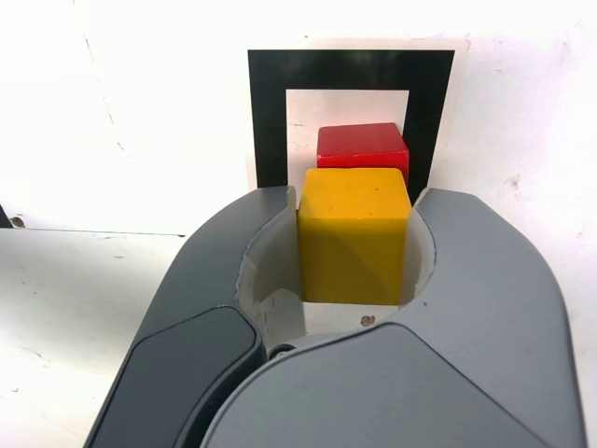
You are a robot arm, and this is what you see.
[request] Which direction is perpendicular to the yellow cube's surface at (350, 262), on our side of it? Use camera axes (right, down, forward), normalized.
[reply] (-0.09, 0.42, -0.90)
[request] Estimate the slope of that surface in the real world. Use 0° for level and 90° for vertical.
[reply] 8°
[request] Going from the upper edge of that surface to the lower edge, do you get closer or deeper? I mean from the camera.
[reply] Deeper
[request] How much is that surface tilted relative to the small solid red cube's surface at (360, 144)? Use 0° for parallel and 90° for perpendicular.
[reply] 81°
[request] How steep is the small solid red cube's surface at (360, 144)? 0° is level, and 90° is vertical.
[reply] 89°
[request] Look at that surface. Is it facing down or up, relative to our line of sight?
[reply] Up
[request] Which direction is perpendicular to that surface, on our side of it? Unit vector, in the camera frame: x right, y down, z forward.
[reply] (-0.08, -0.83, -0.55)
